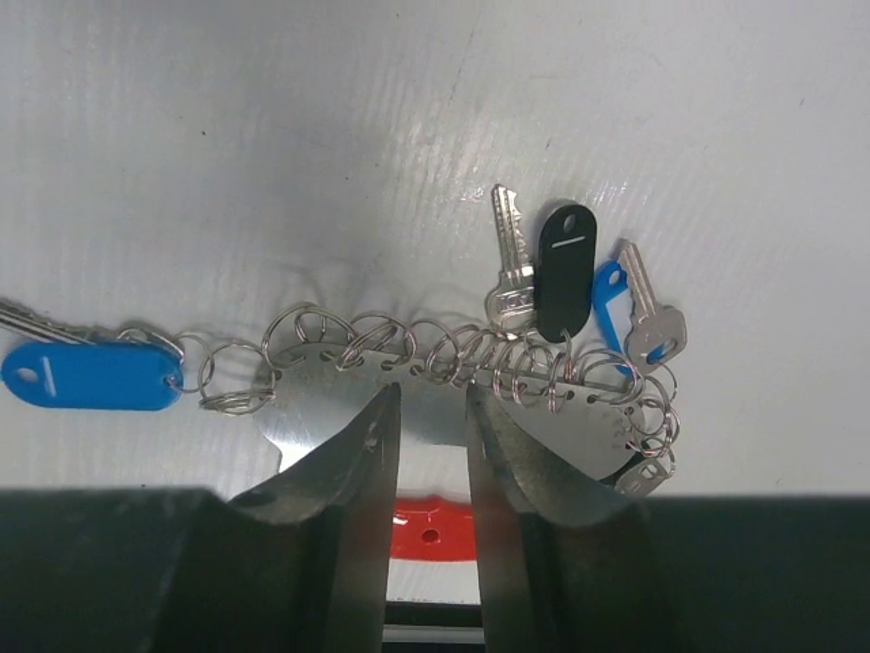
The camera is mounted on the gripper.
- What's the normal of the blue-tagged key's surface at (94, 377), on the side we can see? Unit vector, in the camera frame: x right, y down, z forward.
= [0.17, 0.37, -0.91]
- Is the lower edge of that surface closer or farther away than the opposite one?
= Farther away
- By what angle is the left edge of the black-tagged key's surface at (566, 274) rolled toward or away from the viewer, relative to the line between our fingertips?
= Toward the viewer by 19°
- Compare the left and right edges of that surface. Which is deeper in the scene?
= The right edge
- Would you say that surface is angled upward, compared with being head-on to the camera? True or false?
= False
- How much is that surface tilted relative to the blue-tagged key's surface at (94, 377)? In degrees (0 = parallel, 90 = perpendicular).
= 10°
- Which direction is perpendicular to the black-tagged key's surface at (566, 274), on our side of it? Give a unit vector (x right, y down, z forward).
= [0.31, 0.44, -0.84]
